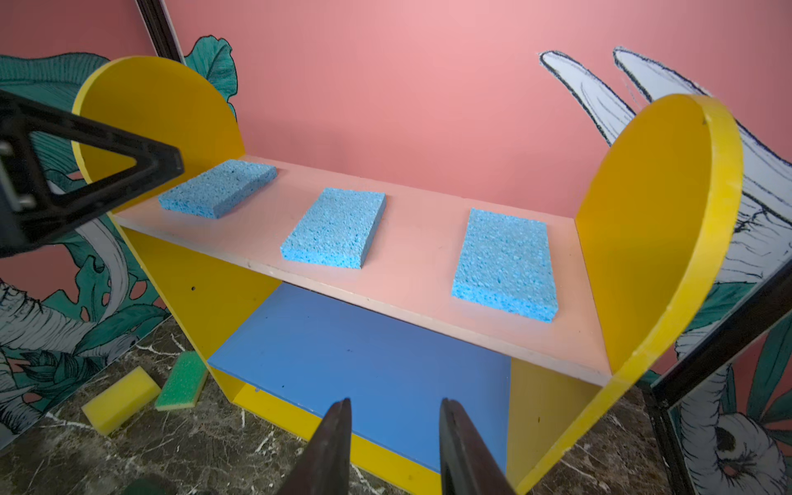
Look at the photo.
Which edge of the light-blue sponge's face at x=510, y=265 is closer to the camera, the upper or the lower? Lower.
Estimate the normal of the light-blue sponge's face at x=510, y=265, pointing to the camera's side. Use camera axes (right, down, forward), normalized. x=0.03, y=-0.80, z=-0.59
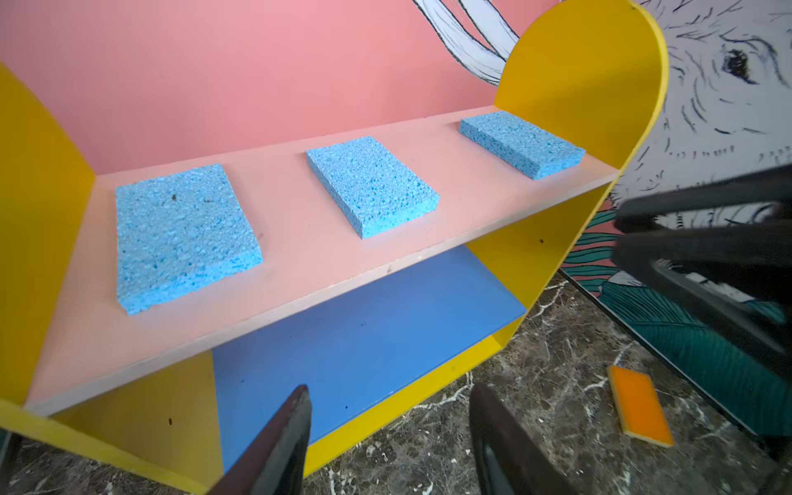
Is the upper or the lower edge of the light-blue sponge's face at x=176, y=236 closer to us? Lower.
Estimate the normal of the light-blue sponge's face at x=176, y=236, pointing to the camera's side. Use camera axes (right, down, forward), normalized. x=0.08, y=-0.70, z=-0.71
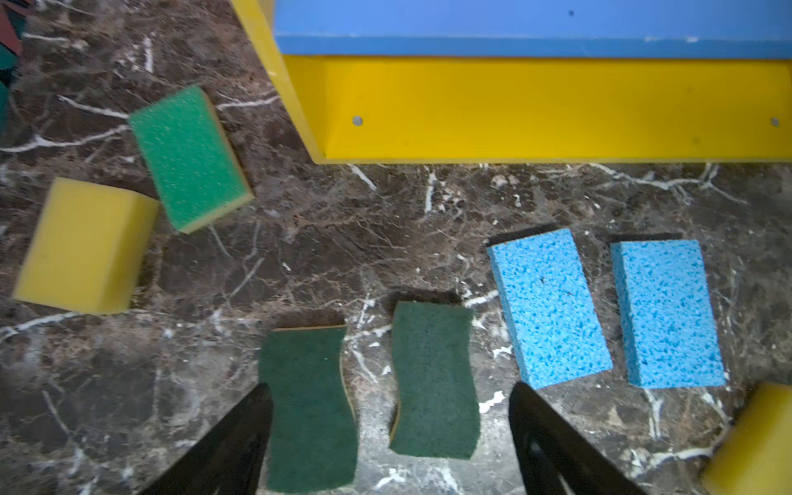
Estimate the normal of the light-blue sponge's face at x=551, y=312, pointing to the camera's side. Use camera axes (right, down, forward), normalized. x=0.06, y=-0.14, z=-0.99
